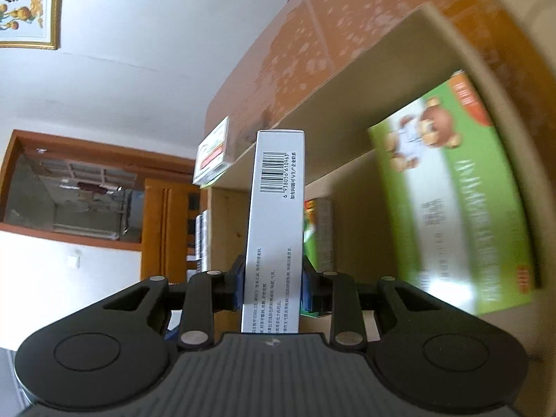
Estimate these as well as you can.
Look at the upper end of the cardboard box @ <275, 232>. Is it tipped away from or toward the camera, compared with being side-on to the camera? away
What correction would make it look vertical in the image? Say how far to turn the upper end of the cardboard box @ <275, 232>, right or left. turn it left by 3 degrees
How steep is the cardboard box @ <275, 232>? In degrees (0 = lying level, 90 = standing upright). 4 degrees
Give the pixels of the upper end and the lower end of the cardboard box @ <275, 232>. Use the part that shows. <280, 129> and <270, 334>
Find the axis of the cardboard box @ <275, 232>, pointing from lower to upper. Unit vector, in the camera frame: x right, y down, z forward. x=0.05, y=-0.96, z=0.28
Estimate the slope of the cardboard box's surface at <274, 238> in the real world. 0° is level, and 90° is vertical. 53 degrees
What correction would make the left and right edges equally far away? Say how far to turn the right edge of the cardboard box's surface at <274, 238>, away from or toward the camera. turn it away from the camera by 3 degrees
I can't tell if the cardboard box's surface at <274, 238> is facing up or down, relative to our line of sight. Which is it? up
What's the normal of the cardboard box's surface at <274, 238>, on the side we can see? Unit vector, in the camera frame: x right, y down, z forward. x=-0.04, y=-0.28, z=-0.96
